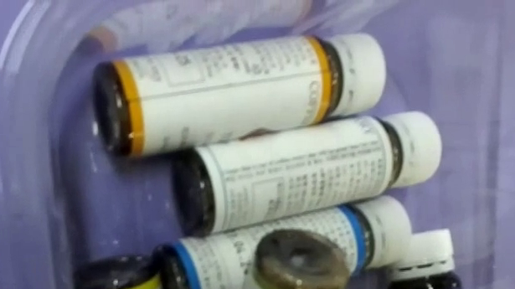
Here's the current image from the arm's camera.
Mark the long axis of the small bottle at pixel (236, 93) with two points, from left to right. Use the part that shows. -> (95, 115) and (385, 69)
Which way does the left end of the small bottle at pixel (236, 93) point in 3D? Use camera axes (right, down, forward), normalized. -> x=-0.89, y=0.15, z=-0.43
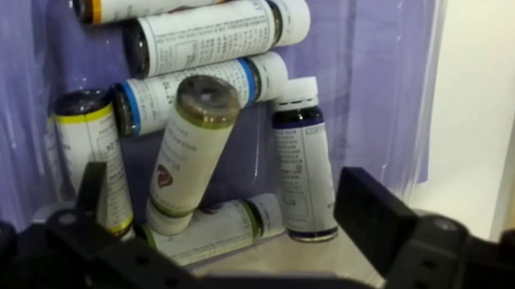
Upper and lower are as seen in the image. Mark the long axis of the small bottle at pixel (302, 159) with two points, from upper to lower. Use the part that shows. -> (292, 79) and (313, 241)
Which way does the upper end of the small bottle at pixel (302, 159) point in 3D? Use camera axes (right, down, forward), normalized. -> x=-0.13, y=-0.98, z=-0.15
